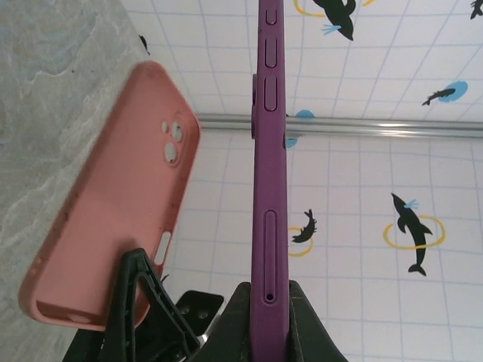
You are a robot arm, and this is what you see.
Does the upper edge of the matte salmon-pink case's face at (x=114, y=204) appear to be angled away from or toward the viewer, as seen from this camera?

toward

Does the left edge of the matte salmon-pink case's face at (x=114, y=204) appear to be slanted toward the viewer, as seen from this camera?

yes

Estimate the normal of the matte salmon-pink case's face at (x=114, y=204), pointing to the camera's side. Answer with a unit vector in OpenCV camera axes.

(0.93, 0.10, -0.36)

